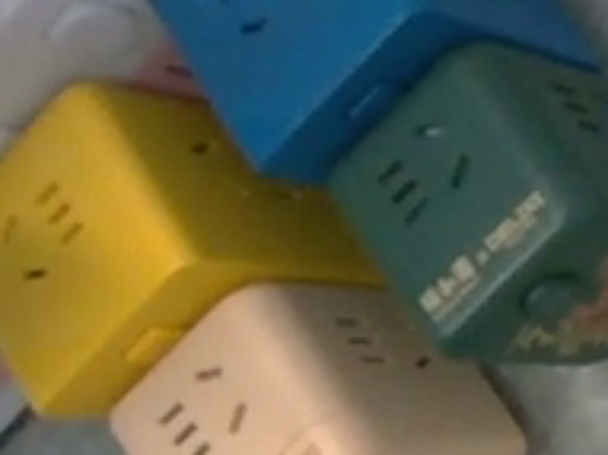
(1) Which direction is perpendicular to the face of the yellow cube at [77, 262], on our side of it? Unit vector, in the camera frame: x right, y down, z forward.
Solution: (-0.77, -0.10, -0.64)
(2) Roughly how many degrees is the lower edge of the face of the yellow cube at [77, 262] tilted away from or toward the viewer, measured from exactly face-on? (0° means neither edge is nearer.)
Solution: Toward by 8 deg.
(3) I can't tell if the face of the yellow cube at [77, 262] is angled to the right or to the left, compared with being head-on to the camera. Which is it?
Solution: Left.
